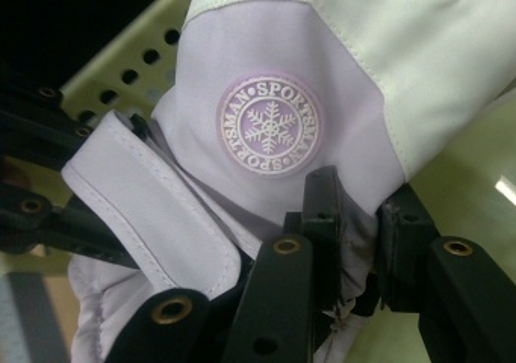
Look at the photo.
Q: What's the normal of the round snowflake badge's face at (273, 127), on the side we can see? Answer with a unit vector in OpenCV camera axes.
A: (-0.12, 0.28, -0.95)
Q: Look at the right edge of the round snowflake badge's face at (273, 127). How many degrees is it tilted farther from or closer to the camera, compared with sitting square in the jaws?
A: farther by 3°
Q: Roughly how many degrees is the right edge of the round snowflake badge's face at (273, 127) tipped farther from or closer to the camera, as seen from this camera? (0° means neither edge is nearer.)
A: closer by 4°
